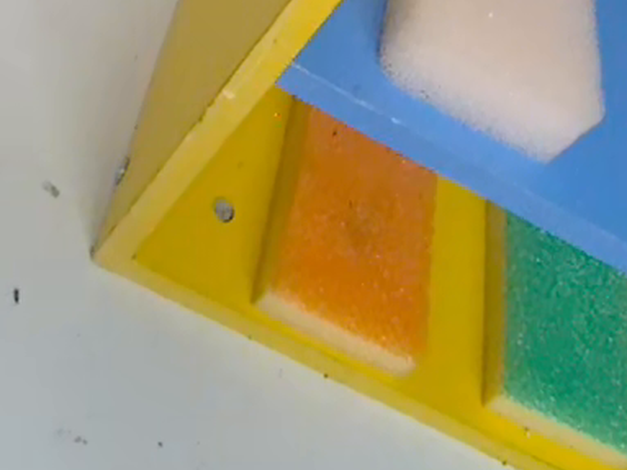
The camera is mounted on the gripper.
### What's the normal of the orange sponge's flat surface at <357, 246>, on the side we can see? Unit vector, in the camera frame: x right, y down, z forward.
(0.45, -0.40, -0.80)

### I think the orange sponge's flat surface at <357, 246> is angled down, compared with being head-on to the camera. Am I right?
Nope.

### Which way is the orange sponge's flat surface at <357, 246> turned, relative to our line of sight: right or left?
Right.

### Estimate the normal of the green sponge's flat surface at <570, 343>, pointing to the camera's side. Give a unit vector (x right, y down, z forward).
(0.45, -0.43, -0.79)

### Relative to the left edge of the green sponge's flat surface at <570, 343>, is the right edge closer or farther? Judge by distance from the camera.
Farther.

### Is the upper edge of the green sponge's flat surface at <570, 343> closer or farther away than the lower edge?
Farther away.

